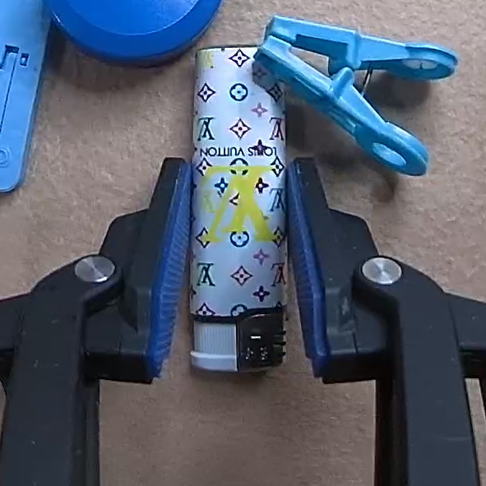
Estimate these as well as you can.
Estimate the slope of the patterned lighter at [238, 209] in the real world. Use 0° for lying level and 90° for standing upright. 2°
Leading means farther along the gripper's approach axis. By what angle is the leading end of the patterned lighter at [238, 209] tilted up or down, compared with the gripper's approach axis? Up by 58°
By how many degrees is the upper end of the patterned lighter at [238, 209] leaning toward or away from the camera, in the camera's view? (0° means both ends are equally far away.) Toward by 2°
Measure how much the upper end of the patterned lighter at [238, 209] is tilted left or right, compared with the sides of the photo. Right by 1°
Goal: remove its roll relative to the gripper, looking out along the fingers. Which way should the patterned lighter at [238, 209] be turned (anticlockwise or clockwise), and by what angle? Turn it anticlockwise by 1°
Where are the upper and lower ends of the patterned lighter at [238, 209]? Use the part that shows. [240, 47] and [236, 370]
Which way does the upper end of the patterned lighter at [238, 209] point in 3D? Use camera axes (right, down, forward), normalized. [0.01, -1.00, -0.09]
